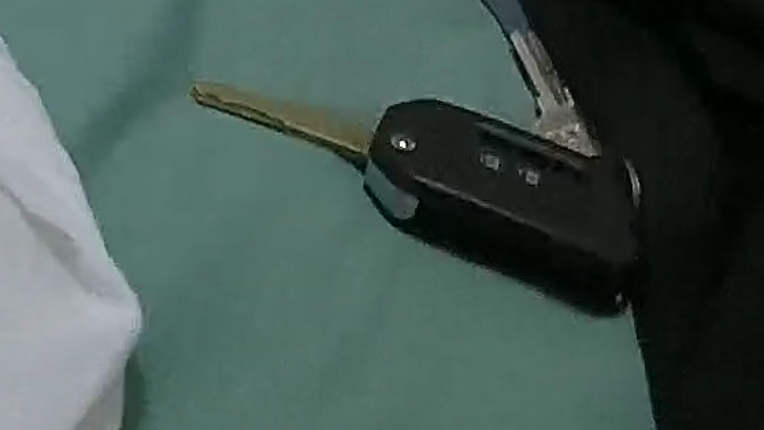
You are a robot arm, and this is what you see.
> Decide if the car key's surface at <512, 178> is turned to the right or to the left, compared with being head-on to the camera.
to the right
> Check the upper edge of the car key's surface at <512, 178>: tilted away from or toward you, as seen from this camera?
away from me
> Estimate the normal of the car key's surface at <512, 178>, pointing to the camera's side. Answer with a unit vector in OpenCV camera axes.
(0.22, -0.65, -0.72)
